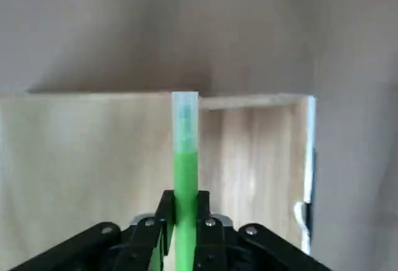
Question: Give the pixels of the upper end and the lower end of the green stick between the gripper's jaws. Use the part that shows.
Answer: [185, 92] and [185, 270]

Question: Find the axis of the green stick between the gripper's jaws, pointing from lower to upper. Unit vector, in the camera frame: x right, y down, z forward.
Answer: x=0.00, y=-1.00, z=-0.04

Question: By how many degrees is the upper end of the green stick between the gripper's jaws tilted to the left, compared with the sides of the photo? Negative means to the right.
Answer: 0

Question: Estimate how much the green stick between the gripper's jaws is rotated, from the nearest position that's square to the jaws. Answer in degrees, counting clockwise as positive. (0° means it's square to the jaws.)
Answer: 0

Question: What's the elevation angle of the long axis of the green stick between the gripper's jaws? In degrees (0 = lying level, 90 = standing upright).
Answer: 9°

